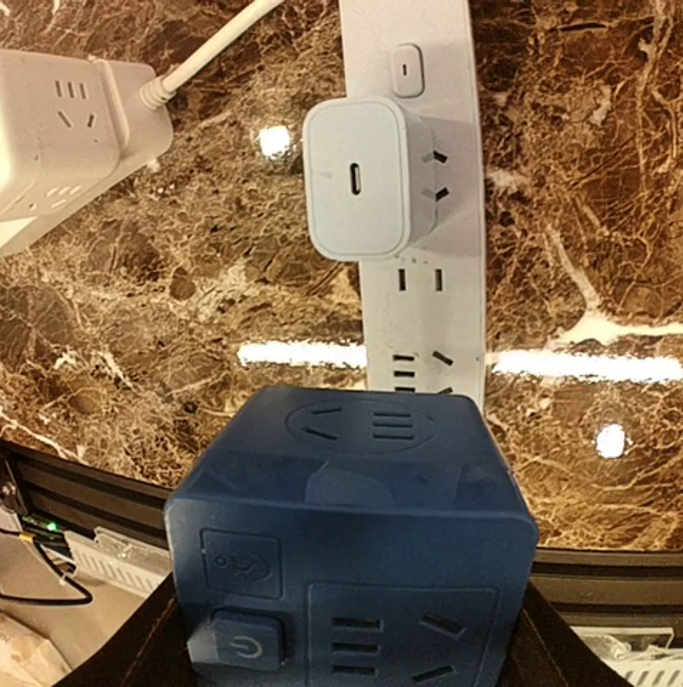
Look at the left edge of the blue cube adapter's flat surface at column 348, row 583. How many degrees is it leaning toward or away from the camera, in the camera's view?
away by 5°
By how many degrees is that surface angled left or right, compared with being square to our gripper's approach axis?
left by 4°
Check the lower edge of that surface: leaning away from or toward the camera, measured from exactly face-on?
away
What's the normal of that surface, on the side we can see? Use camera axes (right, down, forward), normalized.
x=-0.08, y=0.17, z=-0.98
